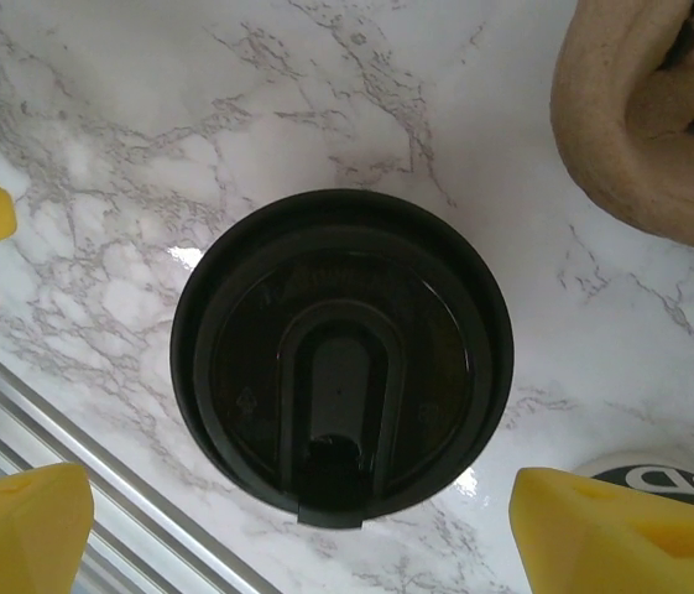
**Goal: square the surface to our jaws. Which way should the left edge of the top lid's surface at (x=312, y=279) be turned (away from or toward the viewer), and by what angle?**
Turn it 7° toward the viewer.

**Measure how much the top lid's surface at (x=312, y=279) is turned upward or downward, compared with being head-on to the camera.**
5° down.

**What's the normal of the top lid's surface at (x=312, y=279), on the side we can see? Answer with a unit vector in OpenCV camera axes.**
[-0.04, 0.12, -0.99]

